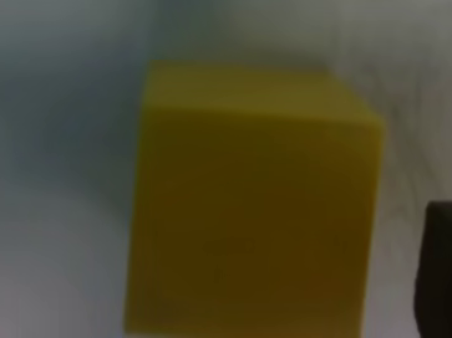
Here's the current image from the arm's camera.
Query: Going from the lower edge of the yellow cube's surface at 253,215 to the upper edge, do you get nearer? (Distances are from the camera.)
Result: yes
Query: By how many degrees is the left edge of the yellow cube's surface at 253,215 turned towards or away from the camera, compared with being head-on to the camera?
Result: towards by 5°
